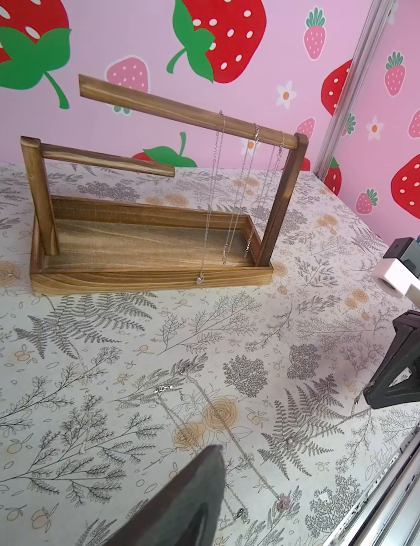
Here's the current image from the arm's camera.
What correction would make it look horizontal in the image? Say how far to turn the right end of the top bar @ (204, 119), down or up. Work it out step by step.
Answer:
Ends: right (296, 144); left (79, 85)
Result: turn it up by 15 degrees
